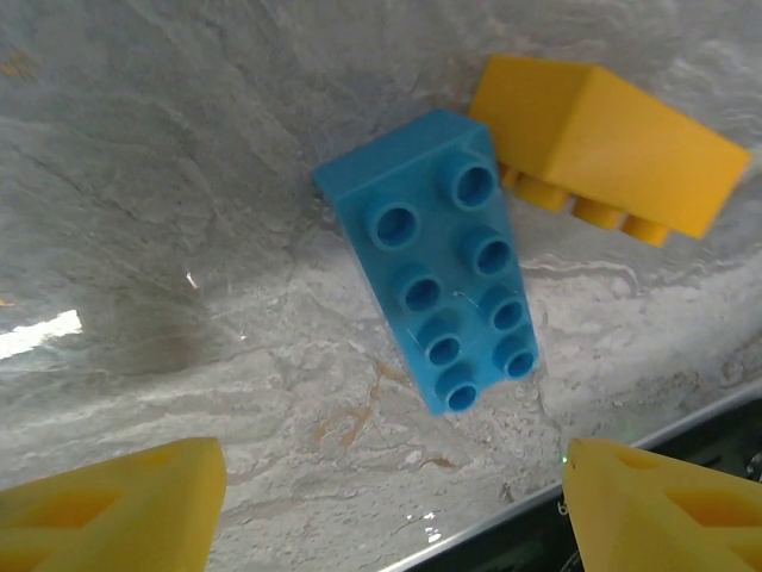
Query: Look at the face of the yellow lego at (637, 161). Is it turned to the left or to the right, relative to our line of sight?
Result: to the right
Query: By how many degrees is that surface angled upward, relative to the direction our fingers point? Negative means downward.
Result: -5
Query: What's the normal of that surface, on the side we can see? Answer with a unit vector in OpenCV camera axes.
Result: [0.31, 0.47, -0.83]
